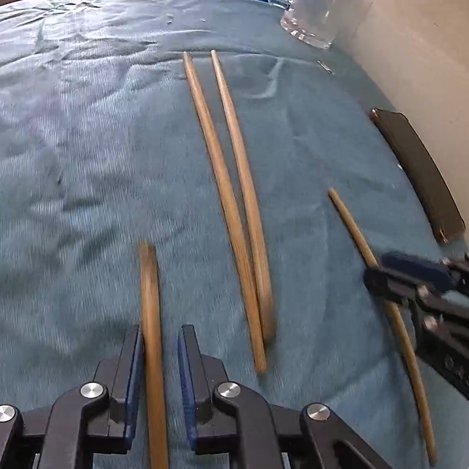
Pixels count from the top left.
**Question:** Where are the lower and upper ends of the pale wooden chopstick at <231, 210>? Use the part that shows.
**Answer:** <261, 373> and <182, 53>

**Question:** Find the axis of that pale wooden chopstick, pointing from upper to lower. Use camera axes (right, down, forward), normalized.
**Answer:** x=0.20, y=0.91, z=-0.35

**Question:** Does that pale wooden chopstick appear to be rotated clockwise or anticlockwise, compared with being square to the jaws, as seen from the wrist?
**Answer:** anticlockwise

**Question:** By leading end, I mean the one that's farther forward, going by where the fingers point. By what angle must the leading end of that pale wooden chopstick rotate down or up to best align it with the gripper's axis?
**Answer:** turn it 56 degrees down

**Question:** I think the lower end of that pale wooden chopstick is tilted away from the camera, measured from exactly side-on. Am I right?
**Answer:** no

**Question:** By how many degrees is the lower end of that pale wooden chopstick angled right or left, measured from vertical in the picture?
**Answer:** 14 degrees right

